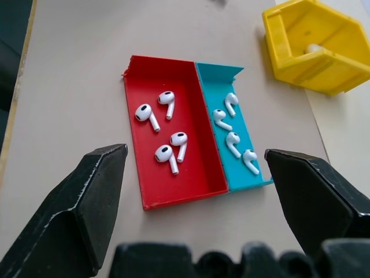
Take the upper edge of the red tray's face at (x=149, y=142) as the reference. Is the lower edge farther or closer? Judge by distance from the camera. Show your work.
Normal (right, down, forward): (0.40, -0.39, -0.83)
Result: closer
